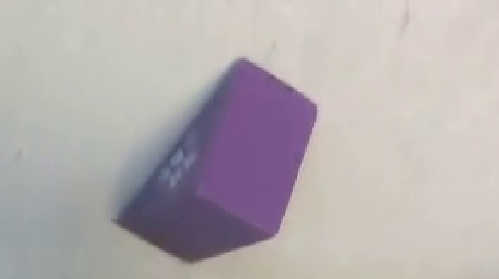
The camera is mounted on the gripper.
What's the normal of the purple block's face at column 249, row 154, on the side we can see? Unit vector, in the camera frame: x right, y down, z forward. [0.55, -0.23, -0.80]
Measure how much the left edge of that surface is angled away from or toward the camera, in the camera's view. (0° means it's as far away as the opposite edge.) toward by 34°
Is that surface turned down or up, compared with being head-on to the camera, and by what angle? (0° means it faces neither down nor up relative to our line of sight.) up by 15°
